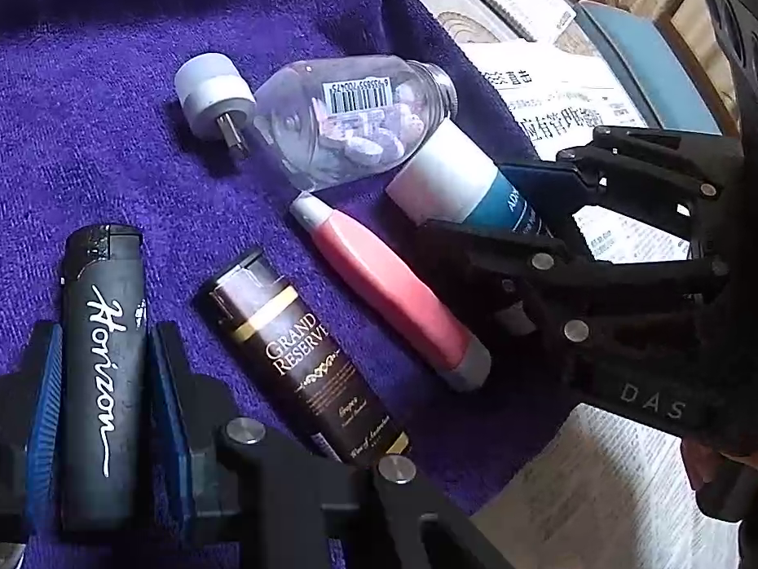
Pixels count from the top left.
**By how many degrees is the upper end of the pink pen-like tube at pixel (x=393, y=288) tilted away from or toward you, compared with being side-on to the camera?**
12° toward.

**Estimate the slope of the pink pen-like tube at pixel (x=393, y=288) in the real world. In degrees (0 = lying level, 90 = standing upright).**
1°.

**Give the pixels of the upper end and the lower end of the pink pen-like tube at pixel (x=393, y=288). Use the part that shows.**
(x=298, y=196) and (x=481, y=385)

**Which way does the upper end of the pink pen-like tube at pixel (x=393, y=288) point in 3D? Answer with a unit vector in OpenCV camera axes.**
x=-0.71, y=-0.68, z=-0.17

